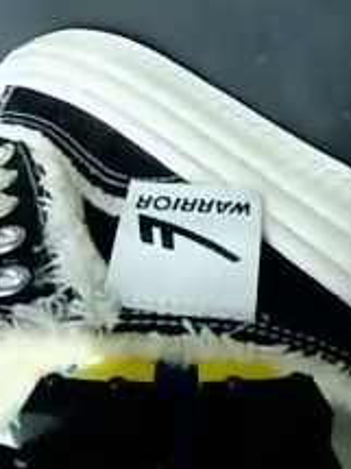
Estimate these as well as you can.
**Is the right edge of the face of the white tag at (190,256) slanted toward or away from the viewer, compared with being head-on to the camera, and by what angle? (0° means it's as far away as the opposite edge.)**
3 degrees toward the viewer.

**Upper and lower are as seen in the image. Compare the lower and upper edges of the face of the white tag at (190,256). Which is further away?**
The upper edge.

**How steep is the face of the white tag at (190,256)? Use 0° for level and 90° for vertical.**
76 degrees.

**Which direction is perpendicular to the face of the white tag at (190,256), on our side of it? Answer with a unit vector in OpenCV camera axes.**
(-0.08, -0.43, -0.90)

